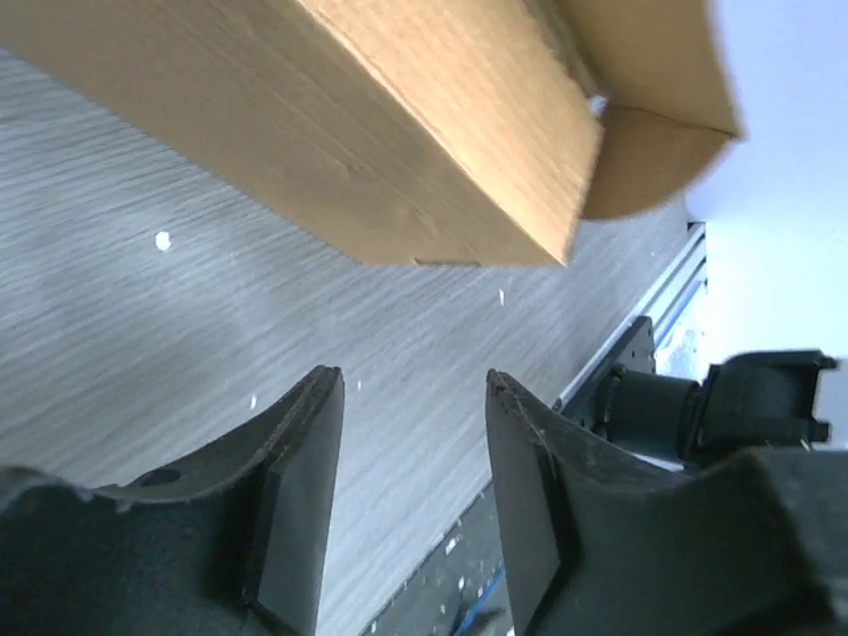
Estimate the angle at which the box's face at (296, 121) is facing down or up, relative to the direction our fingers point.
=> down by 26 degrees
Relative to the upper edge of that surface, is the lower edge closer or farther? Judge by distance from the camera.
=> farther
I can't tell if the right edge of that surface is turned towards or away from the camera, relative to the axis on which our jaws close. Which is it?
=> towards the camera
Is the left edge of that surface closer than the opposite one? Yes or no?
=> no
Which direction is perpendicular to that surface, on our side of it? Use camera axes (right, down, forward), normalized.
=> x=-0.28, y=0.93, z=-0.24
